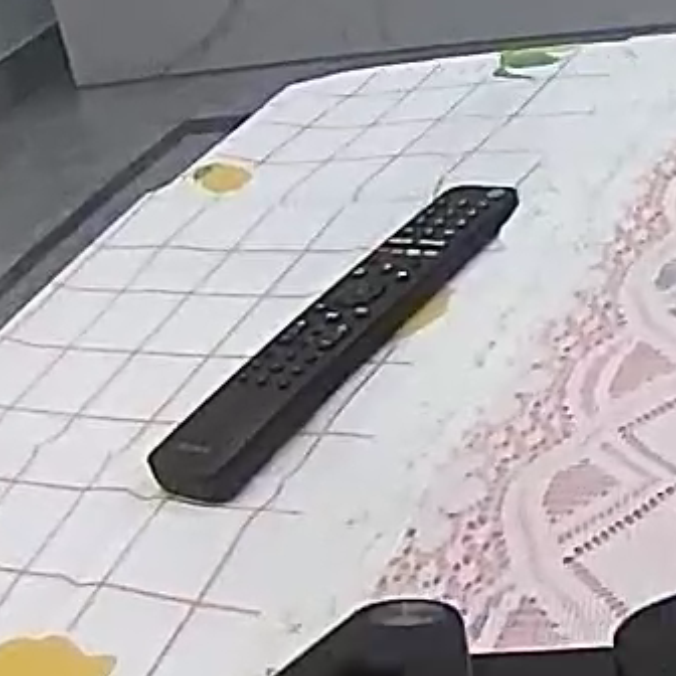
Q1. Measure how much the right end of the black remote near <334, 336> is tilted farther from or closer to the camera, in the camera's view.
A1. farther from the camera by 37°

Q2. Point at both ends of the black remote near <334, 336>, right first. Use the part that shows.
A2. <508, 180> and <169, 498>

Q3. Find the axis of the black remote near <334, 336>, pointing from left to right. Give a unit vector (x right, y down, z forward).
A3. (0.61, -0.52, 0.59)

